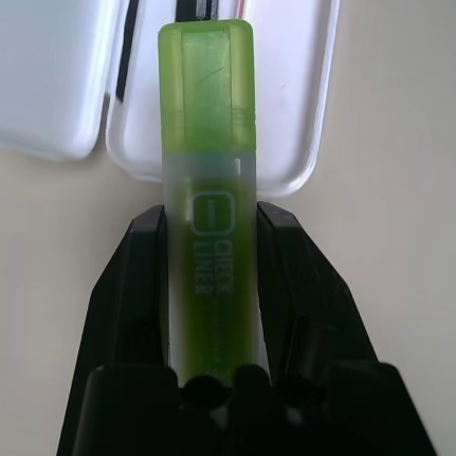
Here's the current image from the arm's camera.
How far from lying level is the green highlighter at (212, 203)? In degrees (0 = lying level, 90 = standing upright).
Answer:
9°
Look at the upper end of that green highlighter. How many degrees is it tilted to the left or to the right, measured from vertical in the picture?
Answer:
3° to the left
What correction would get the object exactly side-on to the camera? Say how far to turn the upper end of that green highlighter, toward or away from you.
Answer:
turn it 5° away from me
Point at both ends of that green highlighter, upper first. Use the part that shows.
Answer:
(203, 21) and (220, 385)
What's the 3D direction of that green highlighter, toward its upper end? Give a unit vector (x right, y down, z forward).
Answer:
x=-0.04, y=-0.99, z=-0.14
